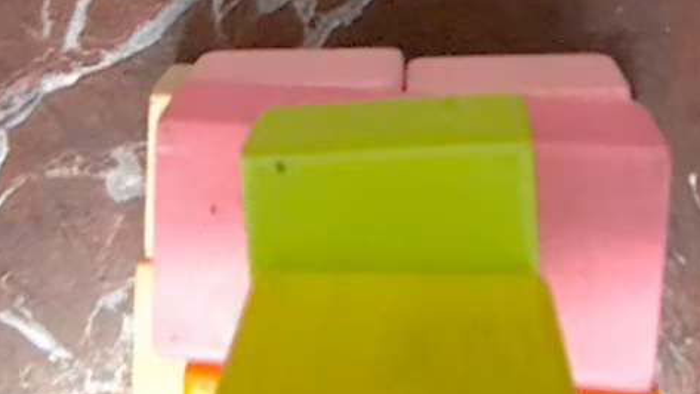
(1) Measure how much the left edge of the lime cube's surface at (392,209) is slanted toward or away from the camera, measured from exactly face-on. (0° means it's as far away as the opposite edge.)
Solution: 2 degrees away.
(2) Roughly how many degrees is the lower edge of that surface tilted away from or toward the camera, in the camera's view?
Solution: 24 degrees away.
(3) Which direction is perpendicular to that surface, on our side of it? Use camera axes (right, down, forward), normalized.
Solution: x=-0.07, y=0.40, z=-0.91
